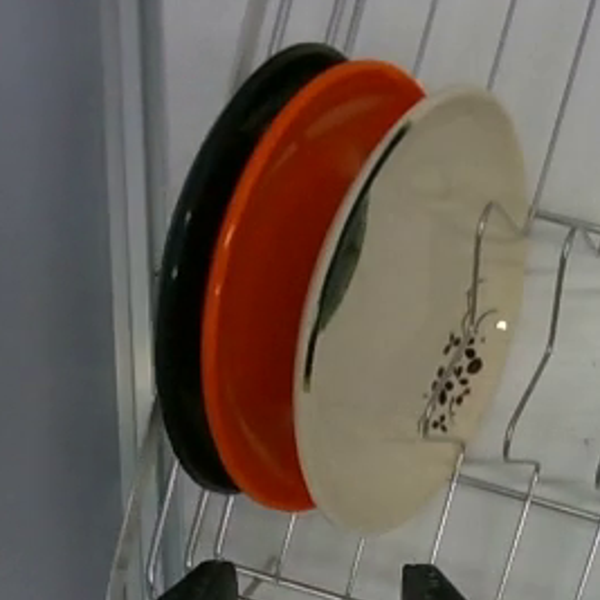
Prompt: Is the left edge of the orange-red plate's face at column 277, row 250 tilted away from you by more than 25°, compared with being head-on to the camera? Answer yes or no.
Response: No.

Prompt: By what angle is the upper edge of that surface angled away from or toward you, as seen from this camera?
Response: Toward me by 4°.

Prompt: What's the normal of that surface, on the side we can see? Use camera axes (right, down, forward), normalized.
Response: x=0.78, y=0.08, z=-0.62

